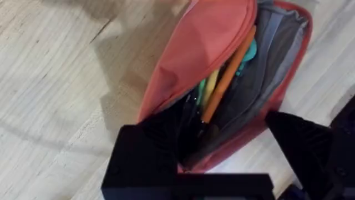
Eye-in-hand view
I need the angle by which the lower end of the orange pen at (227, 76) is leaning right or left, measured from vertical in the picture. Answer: Left by 28 degrees.
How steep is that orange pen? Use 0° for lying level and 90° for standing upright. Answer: 1 degree.
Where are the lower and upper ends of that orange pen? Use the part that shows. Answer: (203, 121) and (255, 25)
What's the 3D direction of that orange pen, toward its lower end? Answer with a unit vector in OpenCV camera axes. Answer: [-0.46, 0.88, 0.09]
